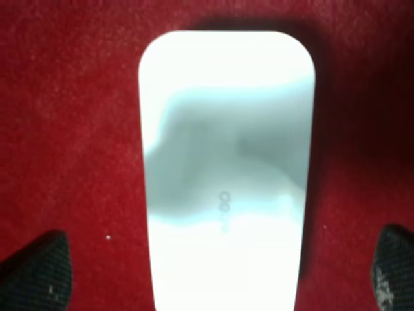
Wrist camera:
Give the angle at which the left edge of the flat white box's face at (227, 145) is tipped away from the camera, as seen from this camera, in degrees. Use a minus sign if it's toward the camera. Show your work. Normal (right, down, forward): [-0.07, 0.32, -0.94]
Result: 1
